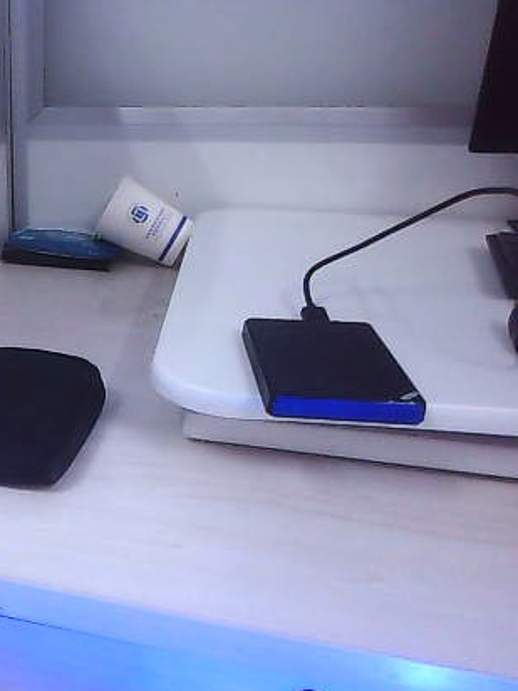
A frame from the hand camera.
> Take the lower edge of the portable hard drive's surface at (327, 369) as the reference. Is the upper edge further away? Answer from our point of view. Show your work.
Normal (right, down, forward): [0.10, -0.92, -0.39]
Result: yes
